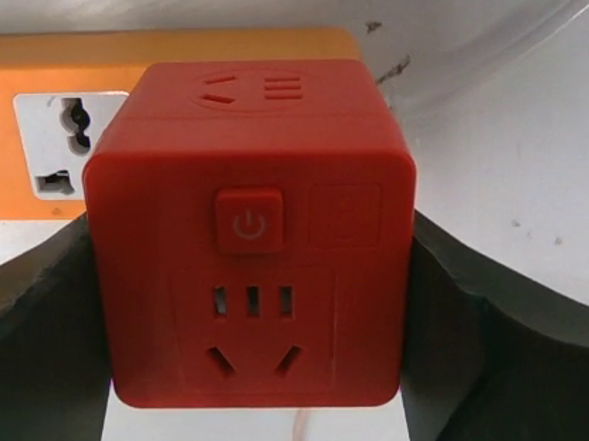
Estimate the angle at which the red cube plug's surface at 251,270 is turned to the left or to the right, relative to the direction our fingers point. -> to the left by 1 degree
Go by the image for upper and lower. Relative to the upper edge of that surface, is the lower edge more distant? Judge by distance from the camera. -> yes
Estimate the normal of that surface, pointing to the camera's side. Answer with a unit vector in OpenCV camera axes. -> [0.03, 0.46, -0.89]
